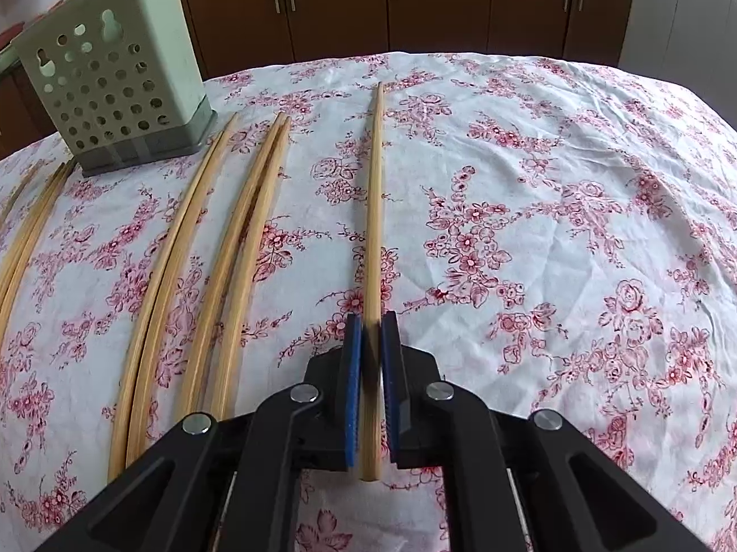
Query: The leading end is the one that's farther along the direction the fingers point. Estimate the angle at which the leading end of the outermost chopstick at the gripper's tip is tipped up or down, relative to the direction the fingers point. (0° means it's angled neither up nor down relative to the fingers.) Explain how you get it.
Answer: Ends: upper column 377, row 82; lower column 368, row 481
Axis, lower to upper (right, down, forward): (0.03, -0.82, 0.58)
Fingers: (0.01, -0.36, 0.93)
Result: Up by 34 degrees
